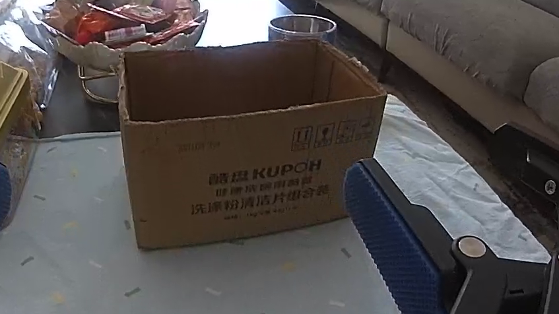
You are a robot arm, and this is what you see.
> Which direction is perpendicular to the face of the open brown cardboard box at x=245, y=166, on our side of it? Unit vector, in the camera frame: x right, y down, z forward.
x=0.32, y=0.59, z=-0.74
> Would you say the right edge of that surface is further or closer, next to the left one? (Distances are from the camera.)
further
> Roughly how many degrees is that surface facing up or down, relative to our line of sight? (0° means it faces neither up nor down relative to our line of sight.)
39° down
